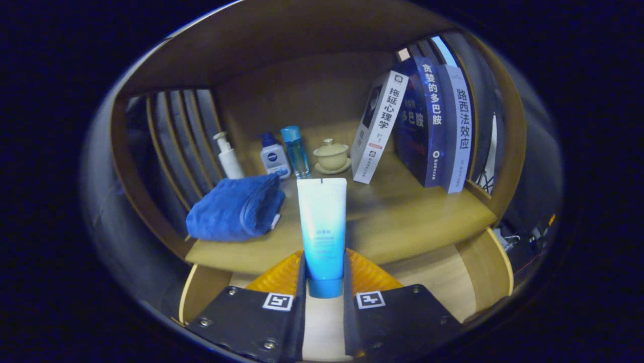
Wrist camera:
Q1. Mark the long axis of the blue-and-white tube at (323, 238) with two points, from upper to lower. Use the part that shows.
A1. (321, 178) and (326, 298)

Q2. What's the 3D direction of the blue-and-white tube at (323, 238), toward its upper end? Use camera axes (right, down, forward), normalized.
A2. (-0.03, -1.00, 0.06)

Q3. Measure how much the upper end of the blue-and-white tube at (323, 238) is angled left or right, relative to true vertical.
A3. right by 20°

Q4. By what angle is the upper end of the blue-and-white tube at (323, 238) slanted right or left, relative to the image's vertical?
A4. left by 3°

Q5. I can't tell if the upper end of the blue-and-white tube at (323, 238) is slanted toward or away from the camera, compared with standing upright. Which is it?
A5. away

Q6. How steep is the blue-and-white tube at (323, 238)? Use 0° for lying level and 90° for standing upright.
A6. 55°

